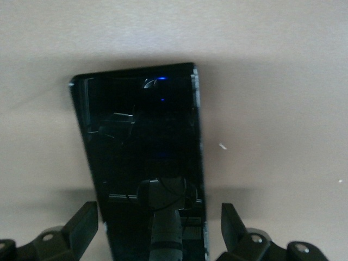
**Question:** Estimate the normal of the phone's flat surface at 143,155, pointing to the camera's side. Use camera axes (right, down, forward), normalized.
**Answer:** x=0.01, y=0.30, z=-0.95

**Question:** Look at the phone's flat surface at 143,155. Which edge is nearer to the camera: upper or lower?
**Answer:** The upper edge.

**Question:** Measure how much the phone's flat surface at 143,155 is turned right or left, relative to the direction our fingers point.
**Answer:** 0 deg.

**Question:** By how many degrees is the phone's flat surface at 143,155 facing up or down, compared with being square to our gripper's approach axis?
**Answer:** 11 deg down.

